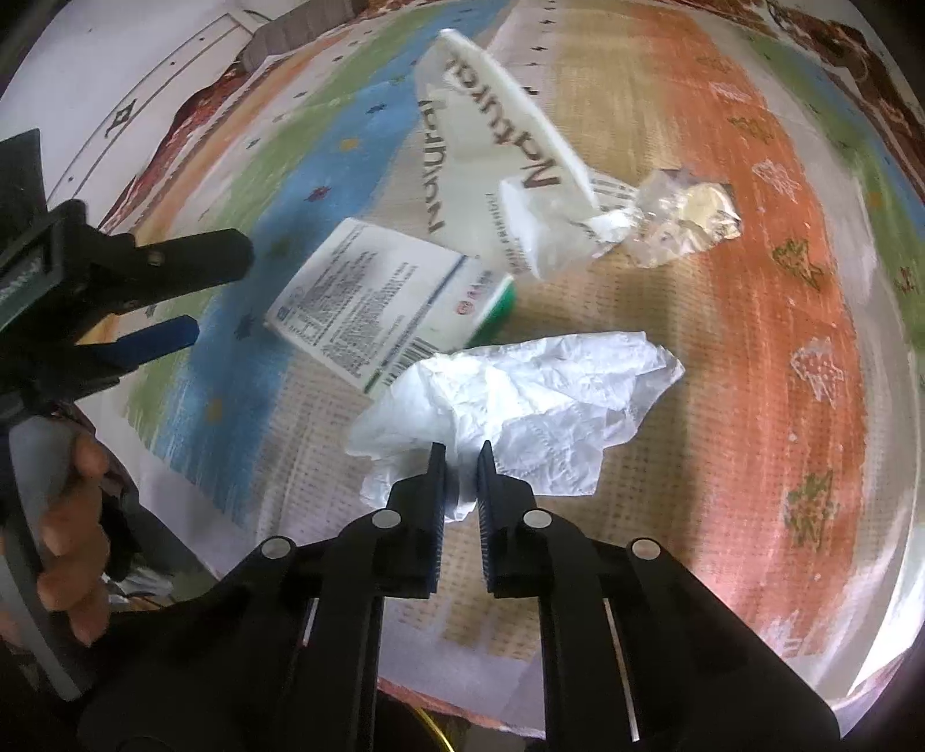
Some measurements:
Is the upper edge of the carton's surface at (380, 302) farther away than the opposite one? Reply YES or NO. YES
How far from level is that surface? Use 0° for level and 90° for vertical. 2 deg.
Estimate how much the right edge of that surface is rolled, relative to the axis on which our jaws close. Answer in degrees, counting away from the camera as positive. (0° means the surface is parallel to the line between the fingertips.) -13
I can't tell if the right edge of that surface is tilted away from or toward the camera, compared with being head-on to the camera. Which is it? Toward the camera.
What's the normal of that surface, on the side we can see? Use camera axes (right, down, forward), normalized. (-0.22, -0.33, -0.92)
